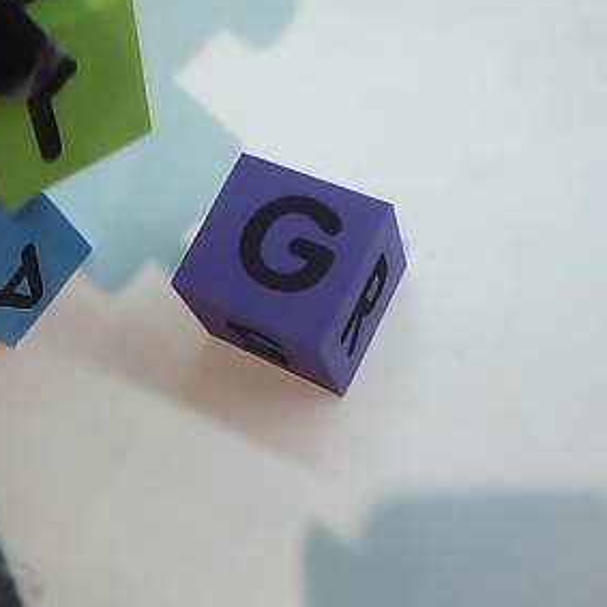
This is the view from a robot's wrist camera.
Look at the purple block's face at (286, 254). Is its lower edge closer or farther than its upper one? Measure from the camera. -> Closer.
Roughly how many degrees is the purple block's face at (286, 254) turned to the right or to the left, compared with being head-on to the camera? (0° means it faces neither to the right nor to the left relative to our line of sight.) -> 9 degrees to the left.
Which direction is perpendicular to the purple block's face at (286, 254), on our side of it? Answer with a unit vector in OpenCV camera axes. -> (-0.13, -0.32, -0.94)
